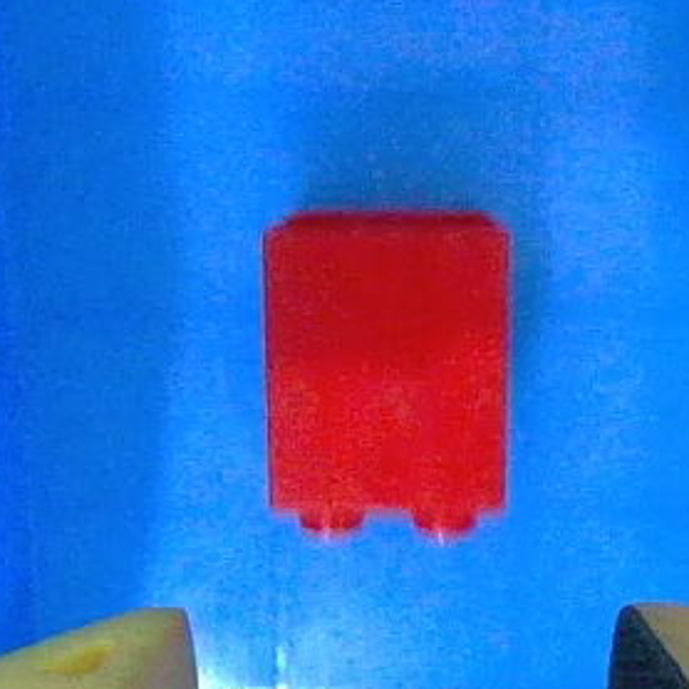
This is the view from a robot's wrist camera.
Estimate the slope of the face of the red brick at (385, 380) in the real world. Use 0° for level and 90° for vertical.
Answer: 4 deg.
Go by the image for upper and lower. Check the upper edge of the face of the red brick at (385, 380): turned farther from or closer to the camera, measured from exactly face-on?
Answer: Closer to the camera.
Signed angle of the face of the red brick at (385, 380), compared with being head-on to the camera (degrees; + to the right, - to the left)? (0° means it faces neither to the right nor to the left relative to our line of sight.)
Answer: -2
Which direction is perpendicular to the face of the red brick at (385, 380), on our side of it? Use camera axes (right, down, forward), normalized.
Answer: (-0.08, 0.18, -0.98)
